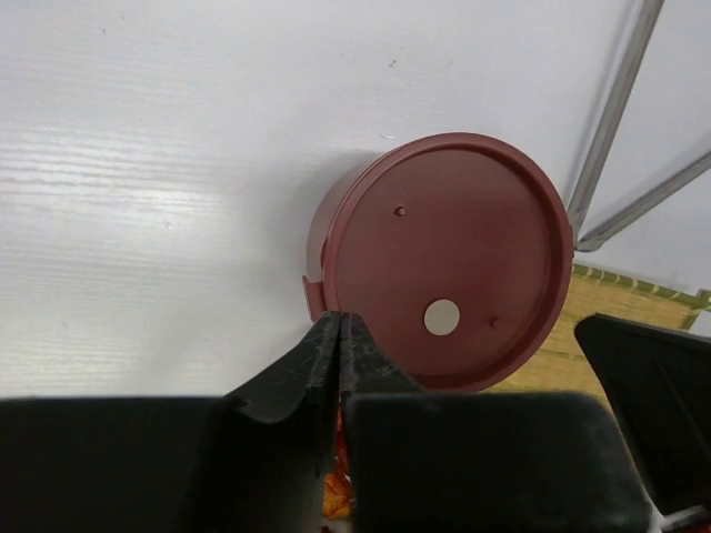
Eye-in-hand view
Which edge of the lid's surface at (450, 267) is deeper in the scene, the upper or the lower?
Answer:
lower
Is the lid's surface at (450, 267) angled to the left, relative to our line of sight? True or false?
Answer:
false
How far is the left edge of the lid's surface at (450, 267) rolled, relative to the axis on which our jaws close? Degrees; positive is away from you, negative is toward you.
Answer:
-14
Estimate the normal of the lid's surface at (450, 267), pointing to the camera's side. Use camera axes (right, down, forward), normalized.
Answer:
(0.24, 0.17, -0.96)
